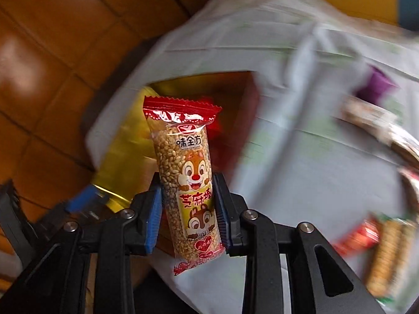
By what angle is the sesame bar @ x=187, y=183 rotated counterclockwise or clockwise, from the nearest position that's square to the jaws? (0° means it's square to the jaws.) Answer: 7° counterclockwise
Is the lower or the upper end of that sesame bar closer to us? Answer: the upper end
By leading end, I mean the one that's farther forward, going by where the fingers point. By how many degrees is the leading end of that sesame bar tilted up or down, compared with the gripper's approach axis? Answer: 70° up
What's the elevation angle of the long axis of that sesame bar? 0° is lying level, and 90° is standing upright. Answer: 31°
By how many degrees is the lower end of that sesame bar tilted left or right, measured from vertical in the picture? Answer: 7° right
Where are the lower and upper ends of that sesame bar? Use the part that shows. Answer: x=198, y=273 and x=176, y=92
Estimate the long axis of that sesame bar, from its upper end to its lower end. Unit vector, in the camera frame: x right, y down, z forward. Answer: [0.12, 0.99, 0.08]
